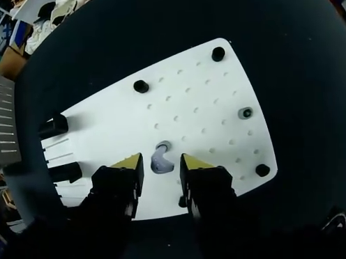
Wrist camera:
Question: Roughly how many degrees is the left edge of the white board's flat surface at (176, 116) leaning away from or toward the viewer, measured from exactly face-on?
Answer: 7° away

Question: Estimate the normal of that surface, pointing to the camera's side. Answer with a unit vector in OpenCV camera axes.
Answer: [-0.15, 0.07, -0.99]

